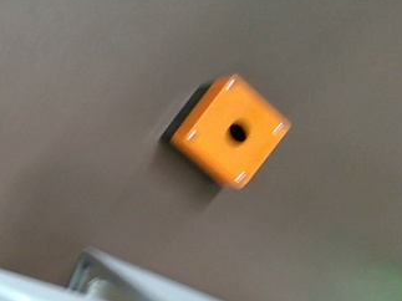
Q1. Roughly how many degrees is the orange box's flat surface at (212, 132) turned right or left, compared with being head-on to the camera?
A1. 27 degrees right

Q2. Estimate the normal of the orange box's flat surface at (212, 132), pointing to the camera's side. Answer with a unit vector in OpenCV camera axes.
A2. [0.44, 0.02, -0.90]

